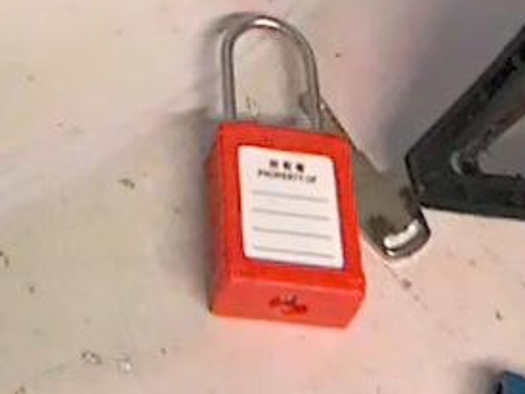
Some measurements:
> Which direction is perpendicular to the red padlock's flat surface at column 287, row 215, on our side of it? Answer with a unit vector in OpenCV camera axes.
(0.24, -0.47, -0.85)
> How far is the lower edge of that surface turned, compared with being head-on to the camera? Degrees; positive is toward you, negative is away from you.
28
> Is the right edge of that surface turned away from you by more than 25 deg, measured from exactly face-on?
no
